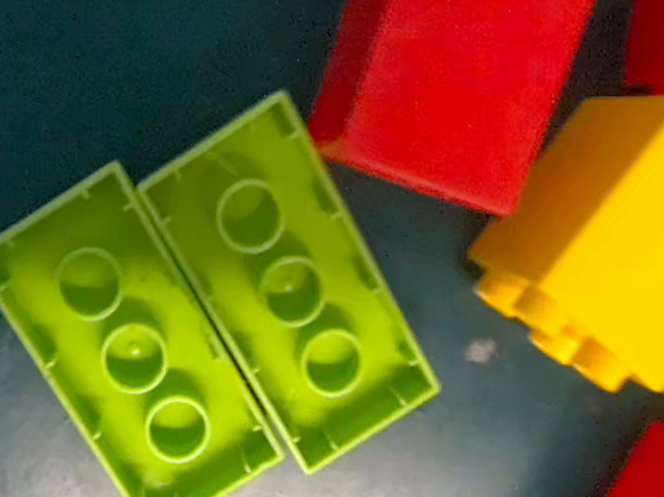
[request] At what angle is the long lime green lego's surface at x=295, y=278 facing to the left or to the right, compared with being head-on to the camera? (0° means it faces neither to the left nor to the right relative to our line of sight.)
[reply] To the right by 8°
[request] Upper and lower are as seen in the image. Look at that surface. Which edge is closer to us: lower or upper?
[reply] The upper edge
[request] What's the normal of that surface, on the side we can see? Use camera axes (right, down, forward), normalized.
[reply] (0.18, 0.27, -0.95)
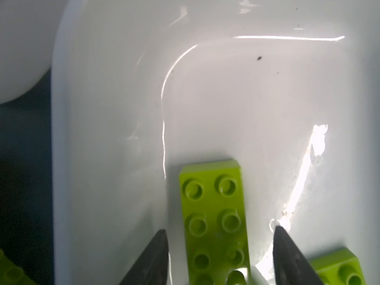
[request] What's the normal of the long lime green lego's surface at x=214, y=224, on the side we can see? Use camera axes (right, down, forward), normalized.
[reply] (-0.12, 0.06, -0.99)
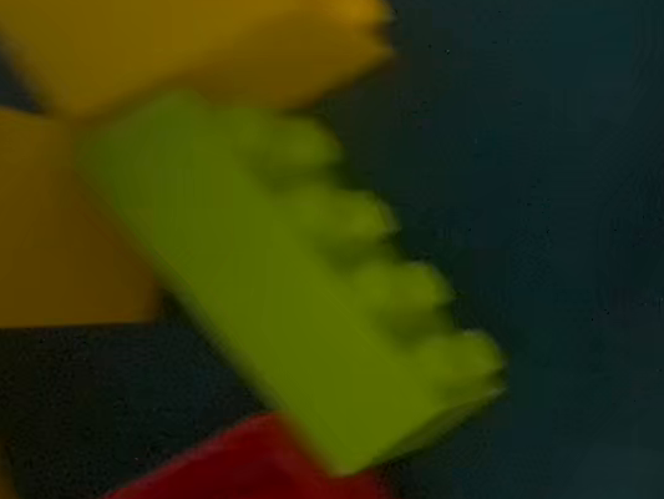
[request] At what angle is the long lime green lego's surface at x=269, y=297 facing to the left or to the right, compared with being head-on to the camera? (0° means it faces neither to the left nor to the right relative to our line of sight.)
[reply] To the left by 26°
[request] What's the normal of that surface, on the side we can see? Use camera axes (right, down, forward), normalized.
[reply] (-0.40, -0.03, -0.91)
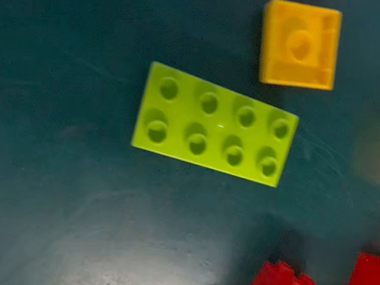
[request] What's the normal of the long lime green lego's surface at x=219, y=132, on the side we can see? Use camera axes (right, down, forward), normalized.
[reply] (0.10, 0.14, -0.98)
